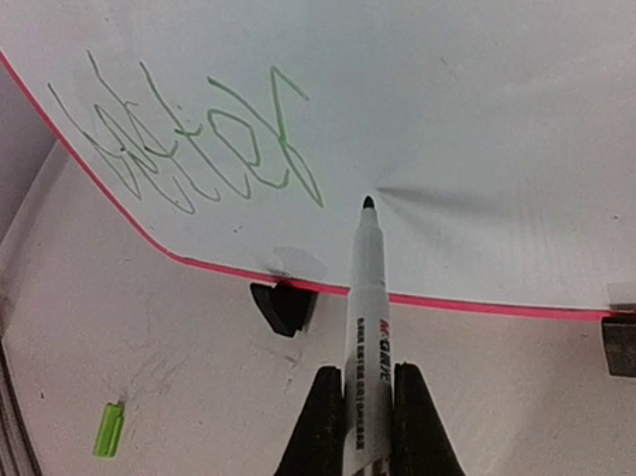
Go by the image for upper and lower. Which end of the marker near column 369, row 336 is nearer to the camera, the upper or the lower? the lower end
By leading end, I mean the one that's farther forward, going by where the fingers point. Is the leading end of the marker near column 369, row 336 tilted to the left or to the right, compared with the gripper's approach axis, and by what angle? 0 degrees
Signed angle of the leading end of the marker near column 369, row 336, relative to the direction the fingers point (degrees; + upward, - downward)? -1
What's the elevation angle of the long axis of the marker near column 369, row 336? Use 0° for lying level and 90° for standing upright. 25 degrees
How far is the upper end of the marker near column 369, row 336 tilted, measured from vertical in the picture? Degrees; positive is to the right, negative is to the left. 0
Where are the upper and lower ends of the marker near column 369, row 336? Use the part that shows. column 370, row 197 and column 368, row 475
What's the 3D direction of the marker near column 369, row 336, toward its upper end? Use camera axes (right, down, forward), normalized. (0.10, -0.61, 0.79)
